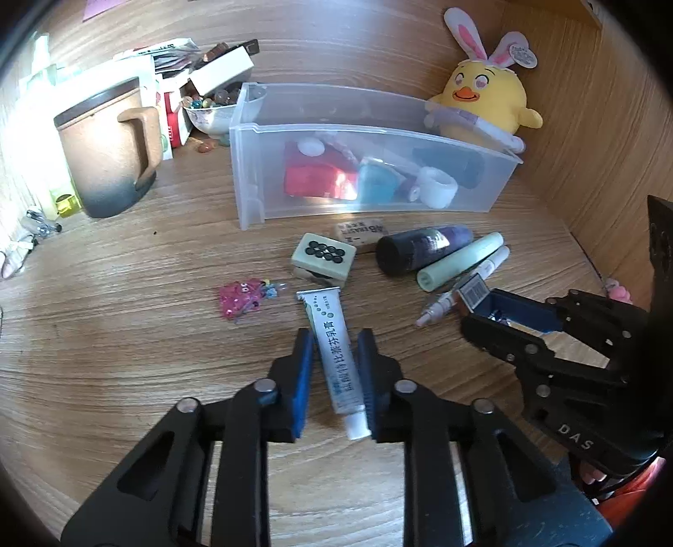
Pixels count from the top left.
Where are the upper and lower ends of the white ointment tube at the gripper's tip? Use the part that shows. (319, 286) and (358, 440)
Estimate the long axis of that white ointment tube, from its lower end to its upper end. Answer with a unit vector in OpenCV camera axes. [-0.23, -0.80, 0.56]
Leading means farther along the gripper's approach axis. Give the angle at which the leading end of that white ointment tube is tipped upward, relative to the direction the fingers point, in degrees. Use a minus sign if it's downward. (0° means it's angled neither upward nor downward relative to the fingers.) 39
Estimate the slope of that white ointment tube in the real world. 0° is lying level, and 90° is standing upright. 2 degrees
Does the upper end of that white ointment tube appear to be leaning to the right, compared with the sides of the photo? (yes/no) no
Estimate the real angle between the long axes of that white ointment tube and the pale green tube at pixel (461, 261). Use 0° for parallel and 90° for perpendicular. 72 degrees
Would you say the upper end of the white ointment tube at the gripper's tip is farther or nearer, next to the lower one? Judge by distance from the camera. farther
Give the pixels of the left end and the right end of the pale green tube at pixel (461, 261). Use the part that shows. (418, 285) and (503, 237)
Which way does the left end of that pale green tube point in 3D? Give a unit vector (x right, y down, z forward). [-0.85, 0.32, -0.42]
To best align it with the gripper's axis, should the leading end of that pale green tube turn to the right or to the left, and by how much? turn it 60 degrees left
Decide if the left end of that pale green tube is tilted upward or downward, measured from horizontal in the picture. down
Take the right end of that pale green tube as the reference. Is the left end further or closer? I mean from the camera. closer
